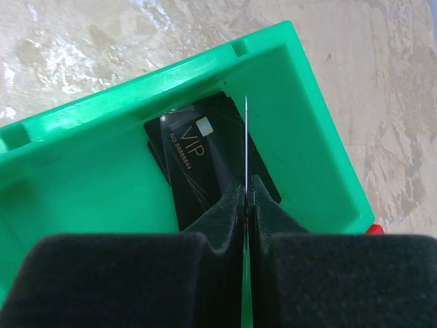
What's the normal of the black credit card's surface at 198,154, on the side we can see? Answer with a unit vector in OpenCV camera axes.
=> x=0.36, y=-0.03, z=-0.93
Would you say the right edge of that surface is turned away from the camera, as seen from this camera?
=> yes
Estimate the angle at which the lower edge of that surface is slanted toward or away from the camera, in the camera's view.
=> 3° toward the camera
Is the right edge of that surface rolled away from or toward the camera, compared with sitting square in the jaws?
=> away from the camera
